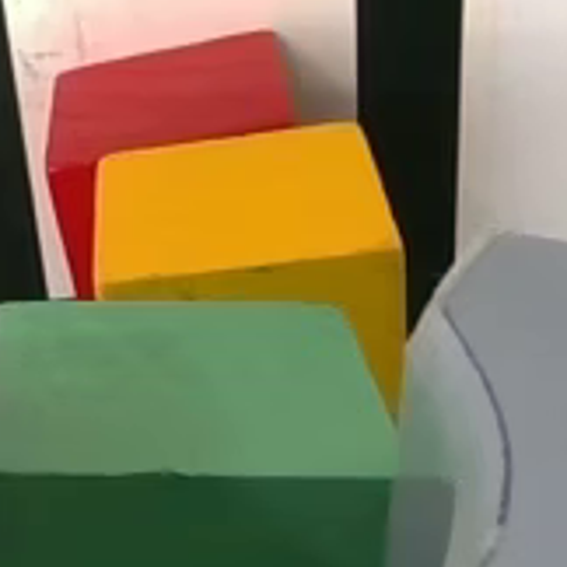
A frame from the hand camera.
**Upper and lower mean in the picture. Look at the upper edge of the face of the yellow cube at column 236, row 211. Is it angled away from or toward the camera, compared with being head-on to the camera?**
Away.

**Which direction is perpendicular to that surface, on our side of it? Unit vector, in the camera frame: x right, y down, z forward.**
(-0.04, -0.83, -0.55)

